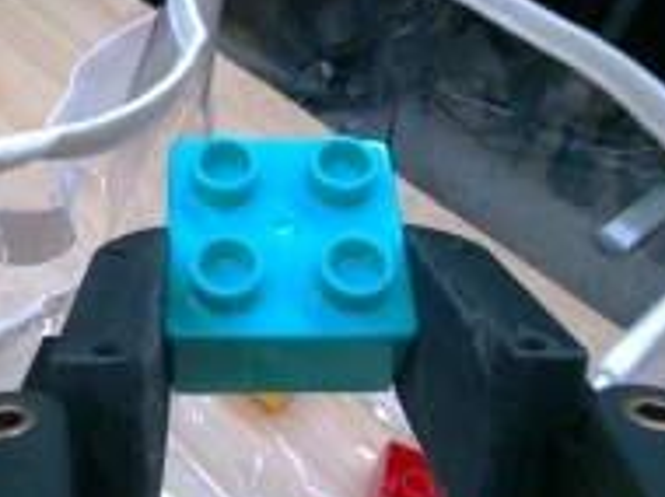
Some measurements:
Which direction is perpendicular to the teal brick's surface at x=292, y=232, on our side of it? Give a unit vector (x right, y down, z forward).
(0.11, -0.56, -0.82)
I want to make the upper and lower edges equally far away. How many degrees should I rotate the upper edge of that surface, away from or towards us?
Turn it 35 degrees towards us
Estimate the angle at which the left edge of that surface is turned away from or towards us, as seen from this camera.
4 degrees towards
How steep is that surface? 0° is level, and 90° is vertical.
18 degrees
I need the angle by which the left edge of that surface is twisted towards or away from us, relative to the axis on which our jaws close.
1 degree away
